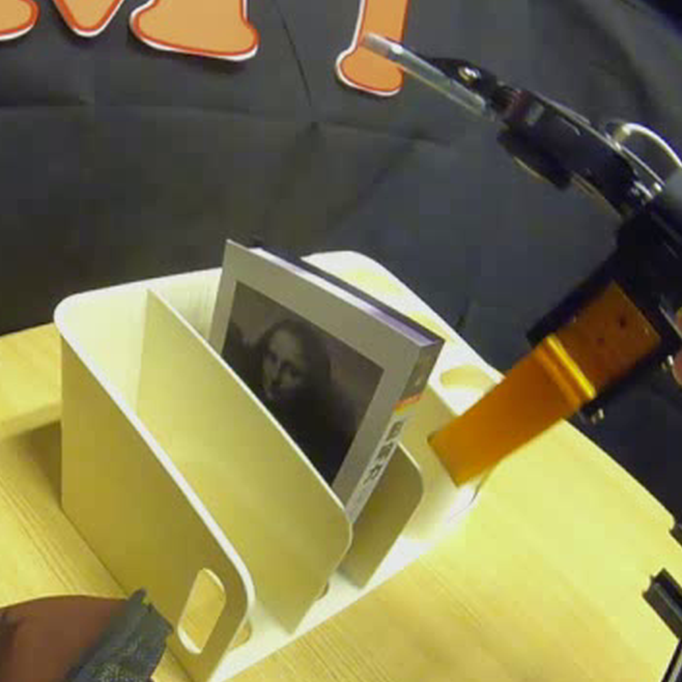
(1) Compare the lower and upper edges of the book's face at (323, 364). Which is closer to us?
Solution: upper
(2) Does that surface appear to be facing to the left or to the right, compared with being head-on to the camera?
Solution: left
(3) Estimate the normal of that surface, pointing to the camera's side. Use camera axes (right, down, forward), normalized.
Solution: (-0.62, 0.09, -0.78)
